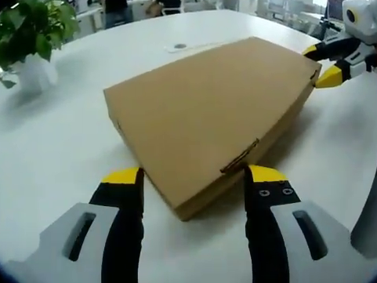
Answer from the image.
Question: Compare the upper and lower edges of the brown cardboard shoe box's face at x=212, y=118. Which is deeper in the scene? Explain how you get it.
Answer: Normal (right, down, forward): [-0.05, -0.58, -0.81]
Result: The upper edge

